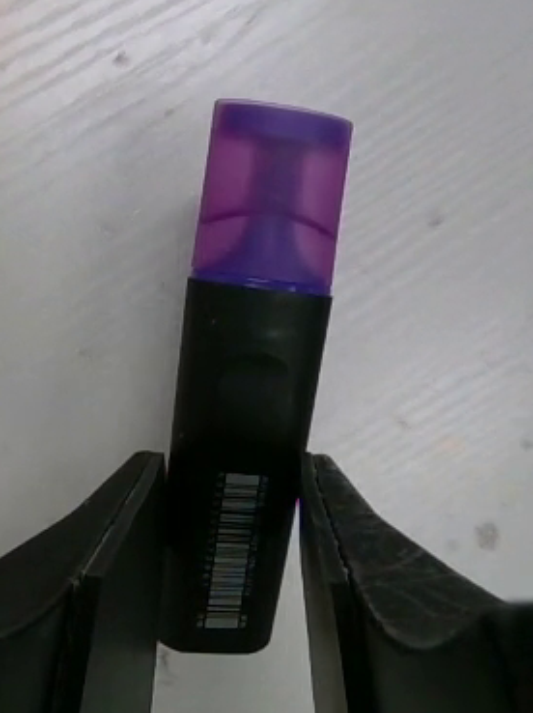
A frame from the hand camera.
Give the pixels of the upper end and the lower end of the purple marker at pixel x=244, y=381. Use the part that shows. x=280, y=107 and x=207, y=655
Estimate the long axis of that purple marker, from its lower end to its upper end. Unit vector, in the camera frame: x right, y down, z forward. [0.14, -0.98, -0.13]
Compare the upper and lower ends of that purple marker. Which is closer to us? the upper end
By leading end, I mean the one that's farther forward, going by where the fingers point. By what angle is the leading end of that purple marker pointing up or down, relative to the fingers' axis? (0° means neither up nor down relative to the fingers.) up by 49 degrees
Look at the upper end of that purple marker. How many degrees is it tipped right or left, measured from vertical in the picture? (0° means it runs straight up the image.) right by 8 degrees
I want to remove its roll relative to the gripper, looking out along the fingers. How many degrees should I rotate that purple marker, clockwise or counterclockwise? turn it counterclockwise by 11 degrees
